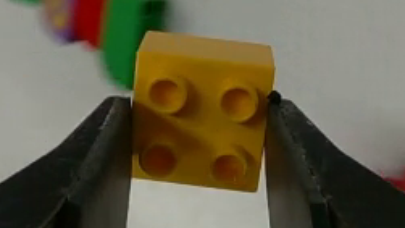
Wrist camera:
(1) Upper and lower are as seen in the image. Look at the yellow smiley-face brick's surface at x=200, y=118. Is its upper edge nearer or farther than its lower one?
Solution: nearer
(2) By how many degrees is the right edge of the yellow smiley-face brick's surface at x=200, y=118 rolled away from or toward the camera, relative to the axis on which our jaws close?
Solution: 0°
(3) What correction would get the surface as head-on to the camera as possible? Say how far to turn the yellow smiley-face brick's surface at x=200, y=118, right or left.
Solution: turn it right by 1°
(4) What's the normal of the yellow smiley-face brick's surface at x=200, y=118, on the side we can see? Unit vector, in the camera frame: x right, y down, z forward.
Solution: (-0.01, 0.39, -0.92)
